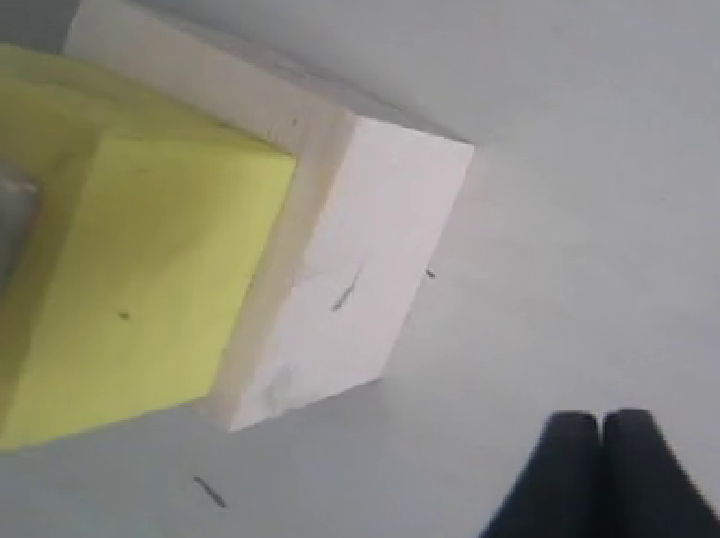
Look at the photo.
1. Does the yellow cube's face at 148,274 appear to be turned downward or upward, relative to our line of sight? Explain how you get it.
Normal (right, down, forward): x=0.83, y=0.40, z=-0.39
Result: downward
